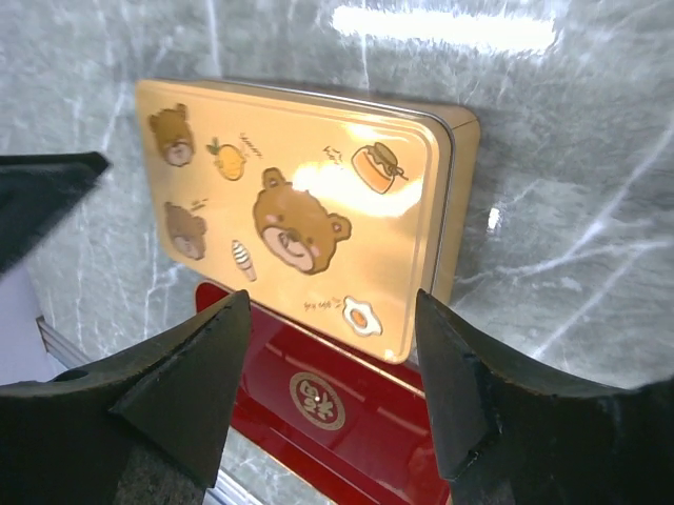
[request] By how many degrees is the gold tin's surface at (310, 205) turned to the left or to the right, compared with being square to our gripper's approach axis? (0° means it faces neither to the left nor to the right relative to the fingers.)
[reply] 35° left.
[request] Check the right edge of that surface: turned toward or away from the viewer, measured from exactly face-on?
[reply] Toward.
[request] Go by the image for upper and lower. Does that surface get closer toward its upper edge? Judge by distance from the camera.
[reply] Yes.
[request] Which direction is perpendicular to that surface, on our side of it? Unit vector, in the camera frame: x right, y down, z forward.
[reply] (-0.56, 0.36, -0.75)
